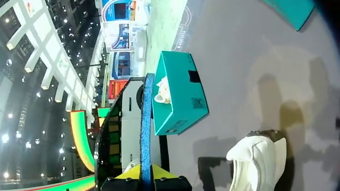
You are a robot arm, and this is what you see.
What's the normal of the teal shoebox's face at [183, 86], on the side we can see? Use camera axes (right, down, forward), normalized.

[0.27, -0.49, -0.83]

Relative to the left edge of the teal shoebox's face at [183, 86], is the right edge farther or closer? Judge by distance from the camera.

farther

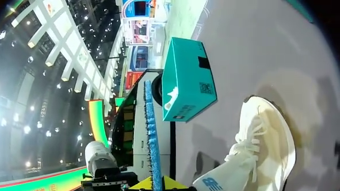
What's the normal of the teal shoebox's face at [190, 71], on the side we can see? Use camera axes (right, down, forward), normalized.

[0.18, -0.42, -0.89]

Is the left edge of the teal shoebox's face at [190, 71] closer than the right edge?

yes

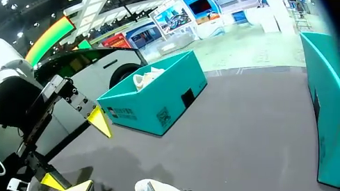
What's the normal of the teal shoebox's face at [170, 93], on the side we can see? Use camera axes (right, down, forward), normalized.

[0.70, -0.04, -0.72]

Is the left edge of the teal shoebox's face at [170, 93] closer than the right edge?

yes

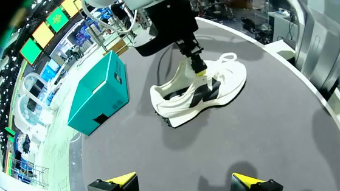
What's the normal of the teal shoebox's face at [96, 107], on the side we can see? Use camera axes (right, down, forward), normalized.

[0.35, 0.62, -0.71]

